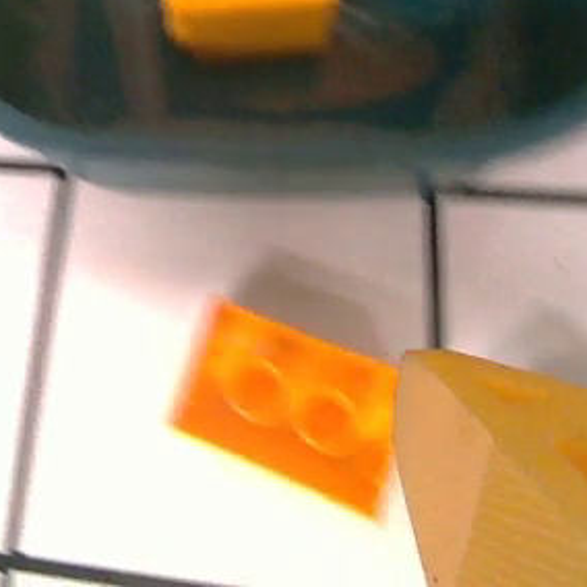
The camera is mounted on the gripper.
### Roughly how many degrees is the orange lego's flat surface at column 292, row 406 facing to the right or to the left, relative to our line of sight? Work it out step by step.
Normal (right, down, forward): (0.02, -0.13, -0.99)
Result: Right by 1°.

